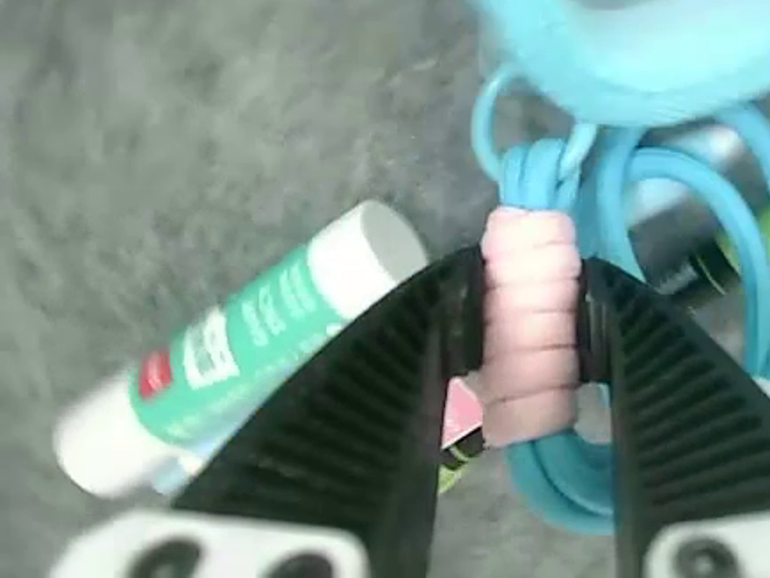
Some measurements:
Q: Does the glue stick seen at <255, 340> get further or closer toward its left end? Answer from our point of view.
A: further
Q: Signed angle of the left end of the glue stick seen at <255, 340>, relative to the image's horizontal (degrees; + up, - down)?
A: -37
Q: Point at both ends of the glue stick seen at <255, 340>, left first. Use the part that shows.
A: <71, 480> and <408, 223>
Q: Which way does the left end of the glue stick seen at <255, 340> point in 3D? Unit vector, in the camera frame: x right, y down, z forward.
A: x=-0.70, y=0.53, z=0.48
